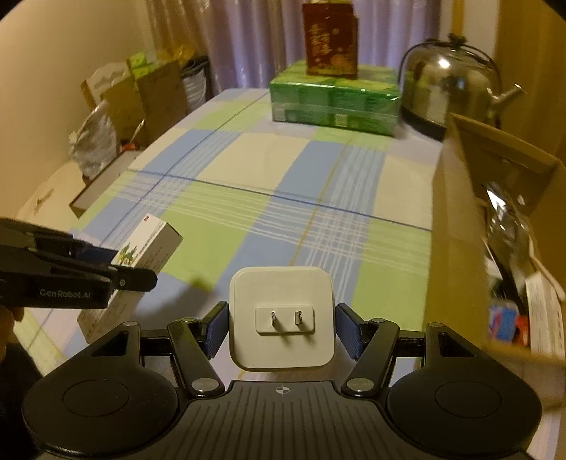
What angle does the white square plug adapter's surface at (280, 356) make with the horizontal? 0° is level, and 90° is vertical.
21 deg
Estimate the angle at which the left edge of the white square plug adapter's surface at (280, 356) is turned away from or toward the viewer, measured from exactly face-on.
toward by 4 deg
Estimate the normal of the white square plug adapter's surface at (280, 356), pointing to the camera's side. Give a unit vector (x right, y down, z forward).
[0.08, -0.39, -0.92]
